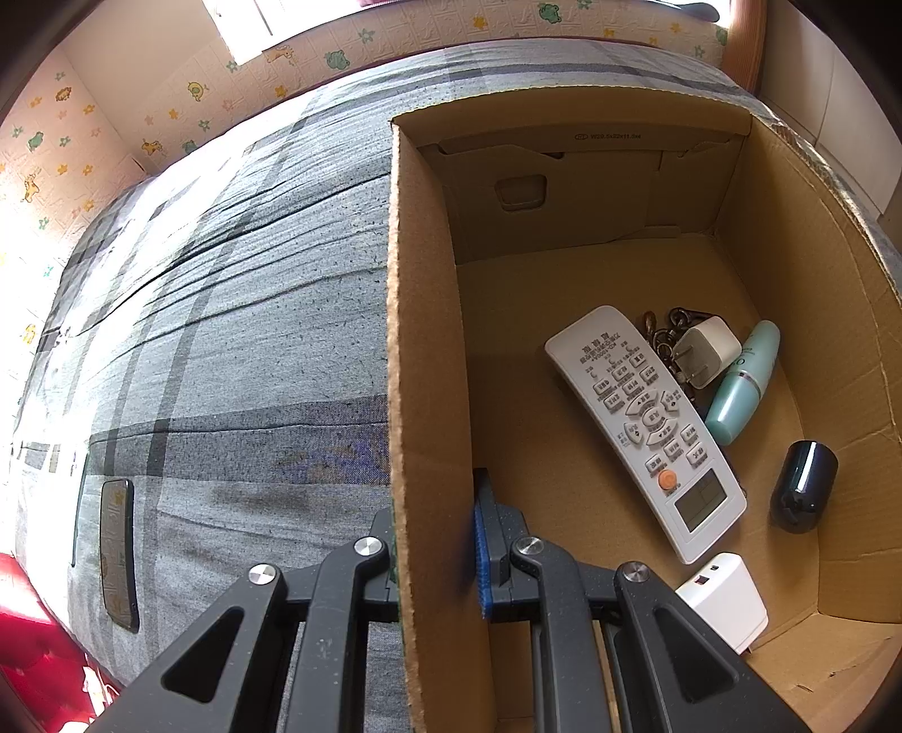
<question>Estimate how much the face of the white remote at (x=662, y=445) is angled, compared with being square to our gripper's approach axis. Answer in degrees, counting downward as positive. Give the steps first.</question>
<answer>Normal (right, down, forward): (-0.19, -0.34, -0.92)
Fingers: (-0.03, -0.20, 0.98)
Result: -32</answer>
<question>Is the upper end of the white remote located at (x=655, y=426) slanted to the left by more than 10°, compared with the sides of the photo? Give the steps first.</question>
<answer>Ends: upper (x=574, y=317); lower (x=720, y=543)
Result: yes</answer>
